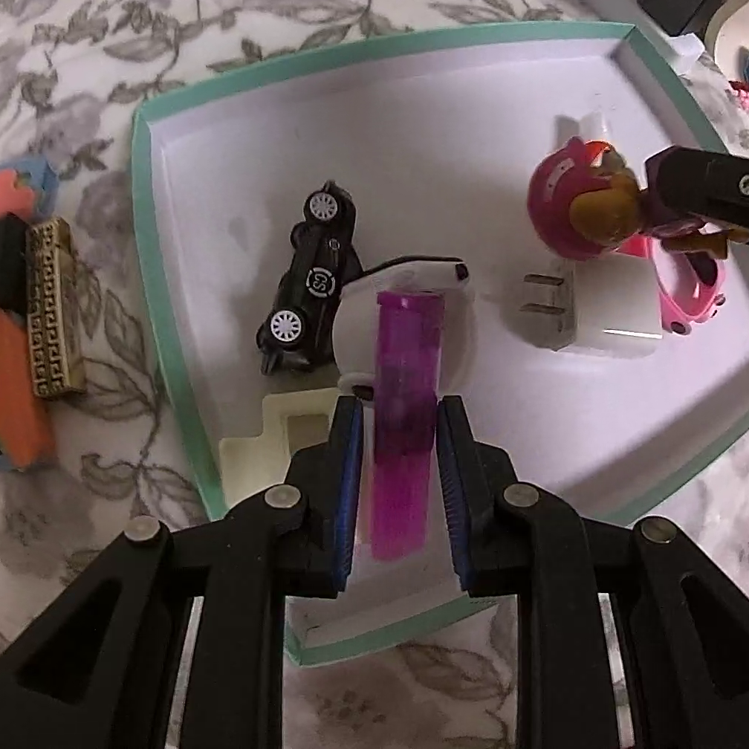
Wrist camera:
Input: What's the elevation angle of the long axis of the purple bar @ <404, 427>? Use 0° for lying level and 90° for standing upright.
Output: 5°
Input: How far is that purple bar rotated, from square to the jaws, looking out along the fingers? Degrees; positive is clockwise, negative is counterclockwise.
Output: 4
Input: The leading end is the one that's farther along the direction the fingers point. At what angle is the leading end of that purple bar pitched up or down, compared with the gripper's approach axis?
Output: 62° up
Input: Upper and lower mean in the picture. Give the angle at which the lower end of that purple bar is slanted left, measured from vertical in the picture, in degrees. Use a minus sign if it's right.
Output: 3
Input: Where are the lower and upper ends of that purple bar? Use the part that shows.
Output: <396, 561> and <412, 292>
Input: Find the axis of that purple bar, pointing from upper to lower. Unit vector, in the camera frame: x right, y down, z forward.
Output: x=-0.06, y=1.00, z=-0.05
